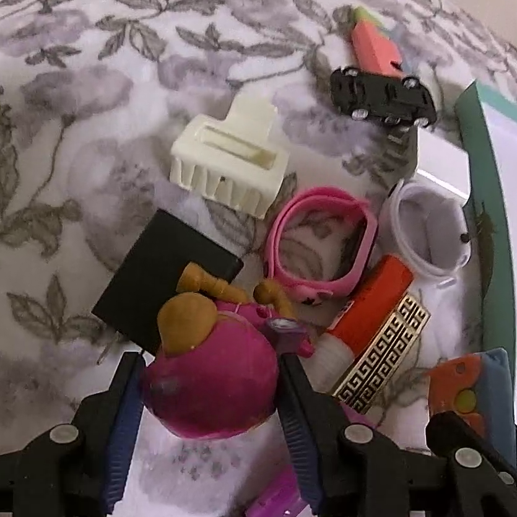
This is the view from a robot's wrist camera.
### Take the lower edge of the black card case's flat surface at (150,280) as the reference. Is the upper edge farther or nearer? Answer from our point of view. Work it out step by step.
Normal (right, down, forward): (0.19, -0.27, -0.94)
Result: Farther.

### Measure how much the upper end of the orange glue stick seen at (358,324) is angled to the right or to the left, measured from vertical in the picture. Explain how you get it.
Ends: upper (403,261); lower (309,384)
Result: To the right by 37 degrees.

